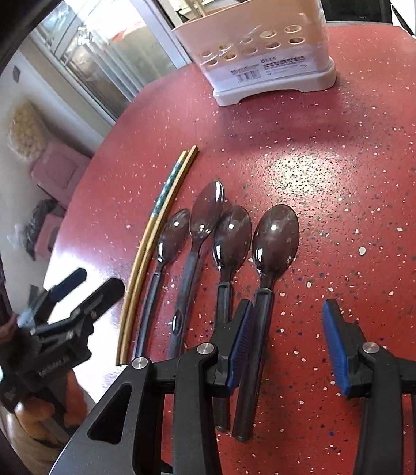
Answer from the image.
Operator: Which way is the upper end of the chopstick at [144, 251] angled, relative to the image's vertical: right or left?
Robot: right
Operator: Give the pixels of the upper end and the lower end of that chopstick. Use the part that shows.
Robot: [192, 144] and [120, 366]
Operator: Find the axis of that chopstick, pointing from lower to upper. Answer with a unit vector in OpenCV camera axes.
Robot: x=0.31, y=-0.92, z=0.23
